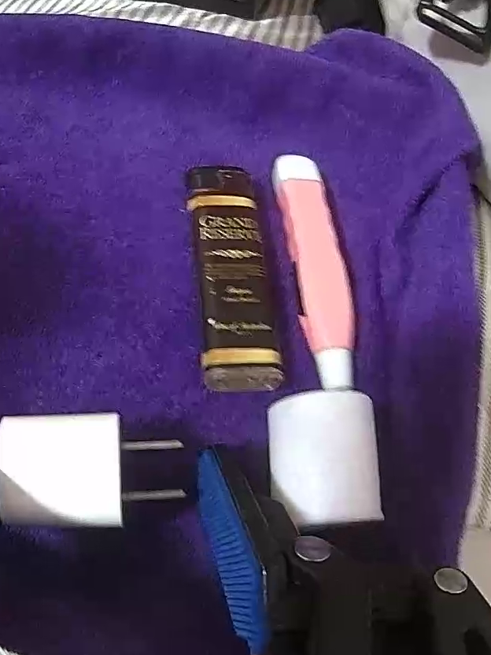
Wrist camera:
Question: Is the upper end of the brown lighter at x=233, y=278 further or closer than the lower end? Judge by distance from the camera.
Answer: further

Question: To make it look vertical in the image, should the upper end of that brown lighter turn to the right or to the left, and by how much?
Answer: turn it 8° right

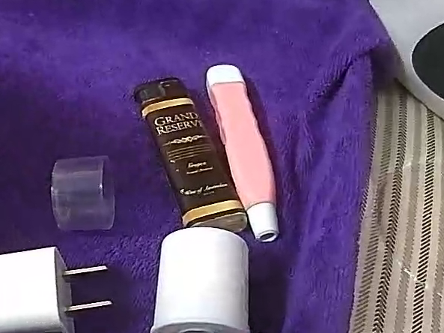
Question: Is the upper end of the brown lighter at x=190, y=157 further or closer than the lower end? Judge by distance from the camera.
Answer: further

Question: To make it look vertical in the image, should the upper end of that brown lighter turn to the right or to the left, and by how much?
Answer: turn it 23° right

